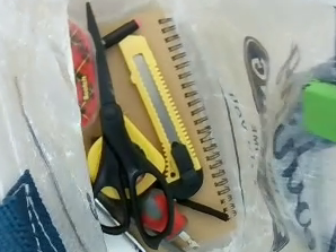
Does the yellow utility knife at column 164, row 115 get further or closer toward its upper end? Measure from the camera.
closer
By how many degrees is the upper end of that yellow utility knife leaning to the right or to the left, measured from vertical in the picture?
21° left
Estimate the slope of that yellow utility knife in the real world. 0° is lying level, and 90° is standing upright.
4°
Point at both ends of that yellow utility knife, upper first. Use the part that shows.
column 132, row 34 and column 194, row 196
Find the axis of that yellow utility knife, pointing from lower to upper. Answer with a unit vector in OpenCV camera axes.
x=-0.34, y=-0.91, z=-0.21
